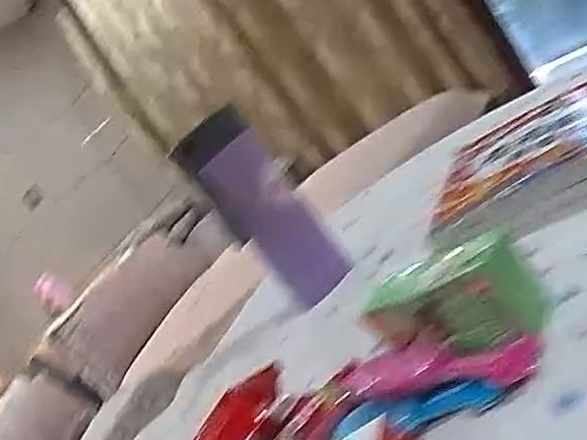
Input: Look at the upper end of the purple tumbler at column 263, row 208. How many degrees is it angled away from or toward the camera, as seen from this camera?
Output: 5° toward
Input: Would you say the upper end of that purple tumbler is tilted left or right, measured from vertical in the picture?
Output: left
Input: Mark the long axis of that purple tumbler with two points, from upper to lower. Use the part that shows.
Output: column 198, row 125 and column 332, row 289
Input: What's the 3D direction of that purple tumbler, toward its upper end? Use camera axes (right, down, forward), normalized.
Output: [-0.65, -0.75, -0.13]
